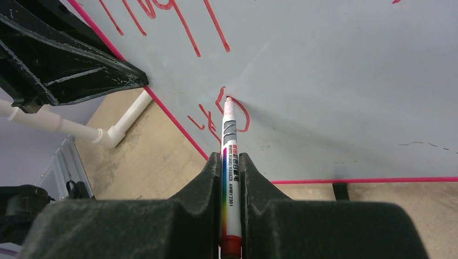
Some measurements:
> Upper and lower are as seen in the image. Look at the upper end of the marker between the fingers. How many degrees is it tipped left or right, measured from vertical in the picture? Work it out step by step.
Ends: upper 228,97; lower 231,258
Result: 1° left
